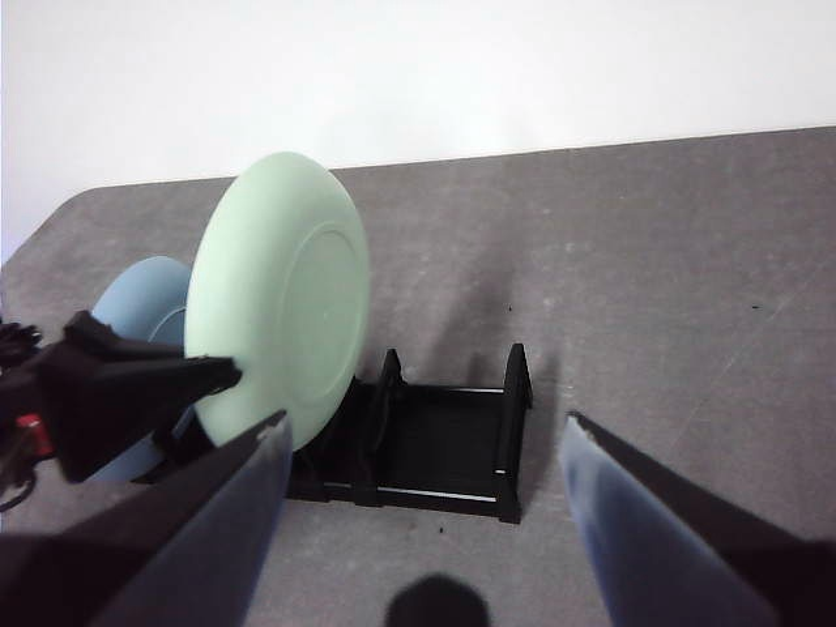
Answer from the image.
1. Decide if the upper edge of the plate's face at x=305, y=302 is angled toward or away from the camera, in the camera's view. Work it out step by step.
Normal (right, down, forward): x=0.93, y=0.14, z=-0.34
Result: Toward the camera.
